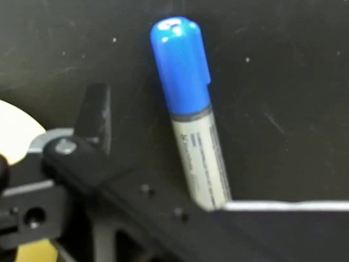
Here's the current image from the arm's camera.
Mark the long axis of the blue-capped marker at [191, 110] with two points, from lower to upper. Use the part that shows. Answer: [213, 209] and [170, 17]
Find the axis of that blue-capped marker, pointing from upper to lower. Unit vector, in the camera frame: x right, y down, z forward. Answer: x=0.20, y=0.84, z=0.51
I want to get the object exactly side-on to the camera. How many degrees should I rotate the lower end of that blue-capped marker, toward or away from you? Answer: turn it 30 degrees toward me
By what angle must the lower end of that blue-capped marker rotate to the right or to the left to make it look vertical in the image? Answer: turn it 13 degrees left
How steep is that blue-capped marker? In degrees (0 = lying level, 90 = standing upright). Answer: 1 degree
